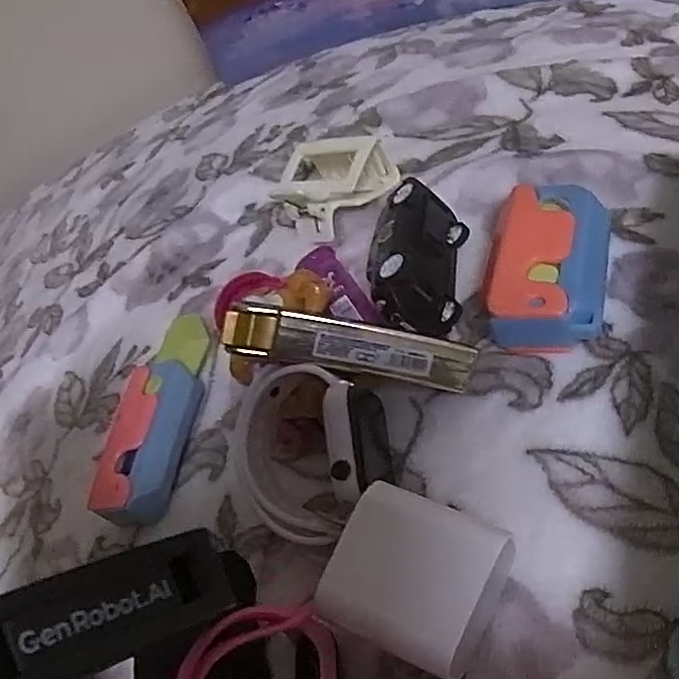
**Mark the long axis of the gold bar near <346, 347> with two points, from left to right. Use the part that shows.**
<220, 326> and <472, 375>

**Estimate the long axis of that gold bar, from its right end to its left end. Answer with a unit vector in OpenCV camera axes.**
[-0.98, -0.21, -0.04]

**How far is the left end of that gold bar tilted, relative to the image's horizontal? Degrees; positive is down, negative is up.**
-11

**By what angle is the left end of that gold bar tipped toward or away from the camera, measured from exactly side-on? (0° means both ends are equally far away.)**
3 deg toward

